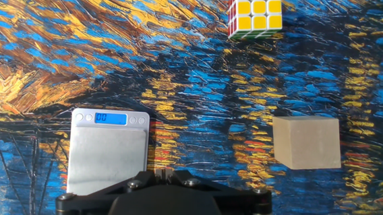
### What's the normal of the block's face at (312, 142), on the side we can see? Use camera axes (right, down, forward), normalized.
(0.08, 0.07, -0.99)

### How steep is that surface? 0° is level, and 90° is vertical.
2 degrees

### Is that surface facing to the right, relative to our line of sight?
yes

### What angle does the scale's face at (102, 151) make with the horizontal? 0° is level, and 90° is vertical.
3 degrees

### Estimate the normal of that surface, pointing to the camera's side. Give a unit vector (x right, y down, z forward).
(0.06, -0.02, -1.00)

